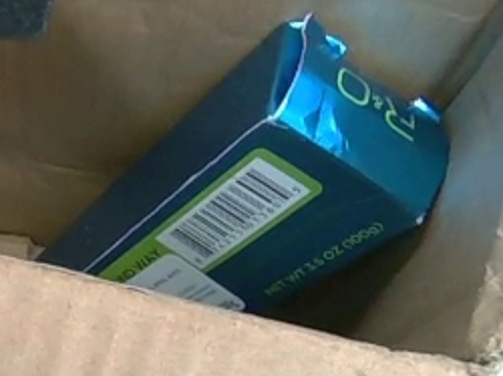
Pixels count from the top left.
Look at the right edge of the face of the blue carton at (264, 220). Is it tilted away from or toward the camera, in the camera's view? Toward.
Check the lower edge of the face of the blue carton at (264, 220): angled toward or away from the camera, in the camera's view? Away.
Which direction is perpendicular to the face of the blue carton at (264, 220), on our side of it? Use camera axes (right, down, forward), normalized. (-0.16, 0.69, -0.70)
